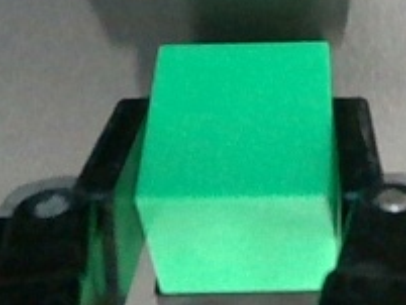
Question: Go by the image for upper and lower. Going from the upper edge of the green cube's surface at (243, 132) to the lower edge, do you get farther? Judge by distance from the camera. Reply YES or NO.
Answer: NO

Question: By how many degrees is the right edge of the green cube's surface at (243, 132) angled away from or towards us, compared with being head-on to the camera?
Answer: 2 degrees towards

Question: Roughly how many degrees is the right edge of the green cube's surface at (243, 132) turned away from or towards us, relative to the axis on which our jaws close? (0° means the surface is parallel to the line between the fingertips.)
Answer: 2 degrees away

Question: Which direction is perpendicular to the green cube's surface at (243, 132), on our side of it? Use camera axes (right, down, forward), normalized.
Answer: (-0.07, -0.58, -0.81)

